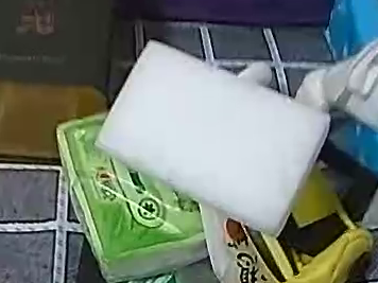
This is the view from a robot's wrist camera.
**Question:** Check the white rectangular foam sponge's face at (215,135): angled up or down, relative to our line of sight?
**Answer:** up

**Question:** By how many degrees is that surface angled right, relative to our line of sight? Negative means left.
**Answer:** -5

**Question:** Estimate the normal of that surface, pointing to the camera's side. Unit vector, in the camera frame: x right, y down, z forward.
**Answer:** x=-0.13, y=-0.20, z=-0.97

